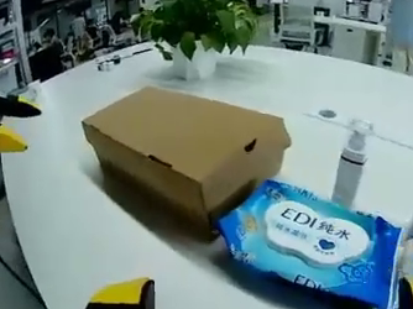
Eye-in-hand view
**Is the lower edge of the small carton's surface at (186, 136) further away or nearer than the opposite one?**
Nearer

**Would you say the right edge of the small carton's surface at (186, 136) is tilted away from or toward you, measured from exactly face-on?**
Toward me

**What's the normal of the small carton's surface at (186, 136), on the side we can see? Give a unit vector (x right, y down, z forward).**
[-0.14, -0.81, -0.56]

